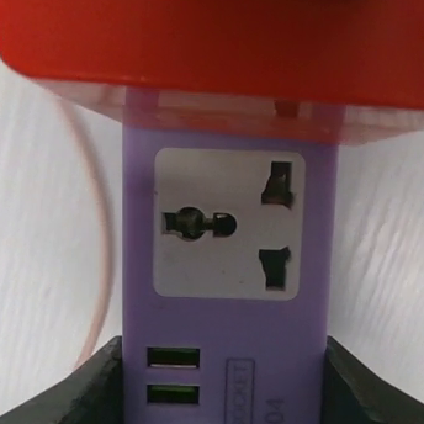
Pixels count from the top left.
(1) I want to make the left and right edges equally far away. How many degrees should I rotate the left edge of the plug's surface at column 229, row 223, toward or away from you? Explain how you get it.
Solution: Normal (right, down, forward): [-0.03, 0.07, -1.00]
Result: 0°
